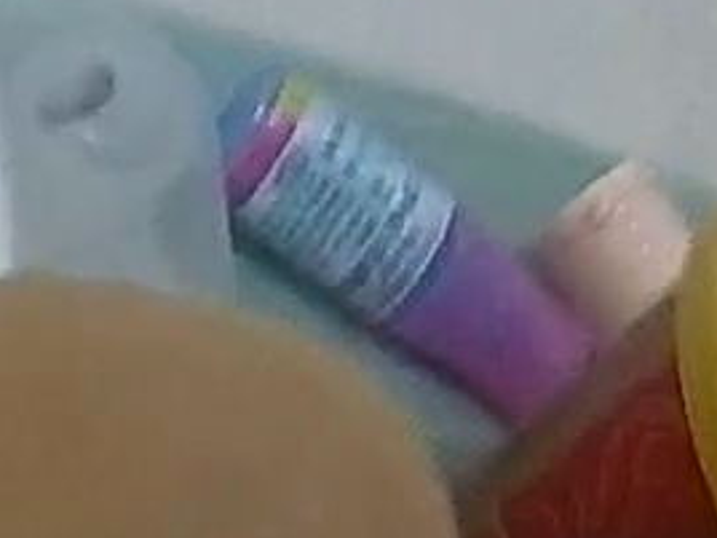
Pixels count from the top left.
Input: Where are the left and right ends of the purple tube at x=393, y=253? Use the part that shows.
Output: x=219, y=115 and x=561, y=397
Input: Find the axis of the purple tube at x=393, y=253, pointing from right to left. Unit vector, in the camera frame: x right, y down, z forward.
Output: [-0.76, -0.58, -0.29]
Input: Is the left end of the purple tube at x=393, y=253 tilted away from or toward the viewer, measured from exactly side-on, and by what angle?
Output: Toward the viewer by 18°
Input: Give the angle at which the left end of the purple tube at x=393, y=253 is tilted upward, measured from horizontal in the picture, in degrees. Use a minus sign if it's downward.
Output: 39
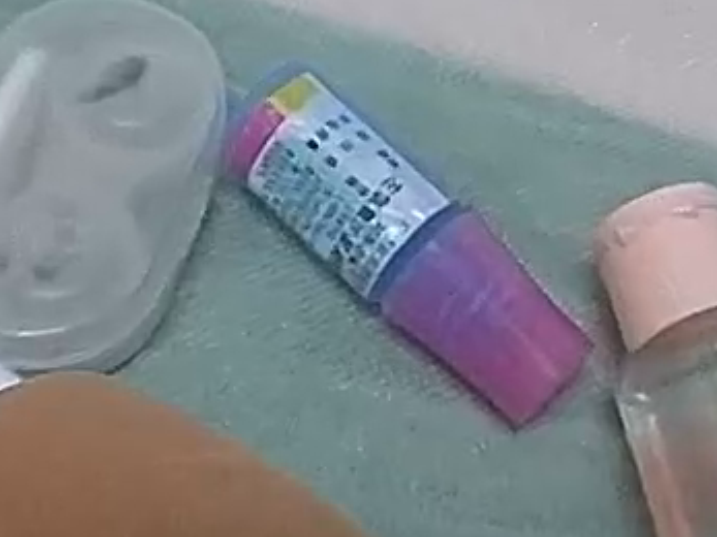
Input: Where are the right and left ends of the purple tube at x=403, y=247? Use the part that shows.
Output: x=559, y=395 and x=243, y=104
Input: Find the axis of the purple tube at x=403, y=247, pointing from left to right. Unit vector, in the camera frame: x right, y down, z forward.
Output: [0.73, 0.67, -0.11]
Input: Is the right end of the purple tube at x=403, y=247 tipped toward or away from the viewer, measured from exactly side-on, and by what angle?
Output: Toward the viewer by 6°
